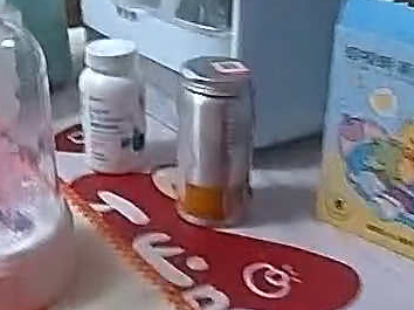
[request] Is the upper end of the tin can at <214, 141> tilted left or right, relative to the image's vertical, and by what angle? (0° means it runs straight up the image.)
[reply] Right by 2°.
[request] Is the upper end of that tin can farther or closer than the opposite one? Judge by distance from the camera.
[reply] Closer.
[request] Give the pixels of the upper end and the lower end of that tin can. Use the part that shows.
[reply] <216, 58> and <210, 225>
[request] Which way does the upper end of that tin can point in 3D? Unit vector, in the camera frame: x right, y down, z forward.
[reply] [0.04, -0.91, -0.41]
